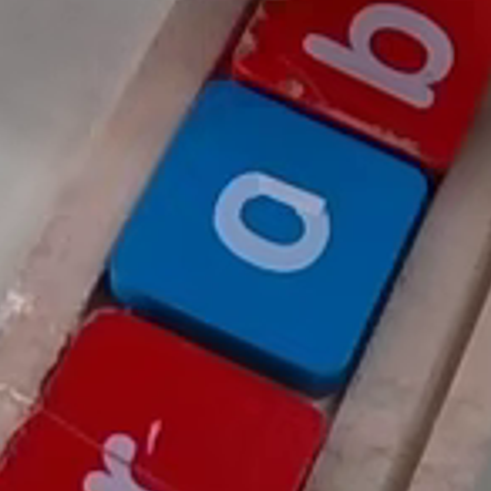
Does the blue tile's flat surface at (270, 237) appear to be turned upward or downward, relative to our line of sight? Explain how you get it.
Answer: Normal (right, down, forward): x=0.10, y=-0.42, z=-0.90
Result: Upward.
